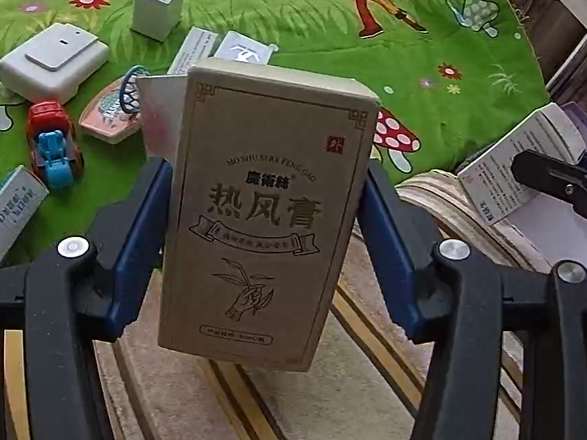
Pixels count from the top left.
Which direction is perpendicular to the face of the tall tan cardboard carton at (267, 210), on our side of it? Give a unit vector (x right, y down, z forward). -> (-0.05, 0.42, -0.91)
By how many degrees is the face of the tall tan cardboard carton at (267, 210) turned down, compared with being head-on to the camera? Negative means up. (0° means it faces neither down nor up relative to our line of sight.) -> 24
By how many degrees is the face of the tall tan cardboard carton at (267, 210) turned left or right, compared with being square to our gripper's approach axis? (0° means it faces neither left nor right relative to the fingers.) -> left by 8 deg
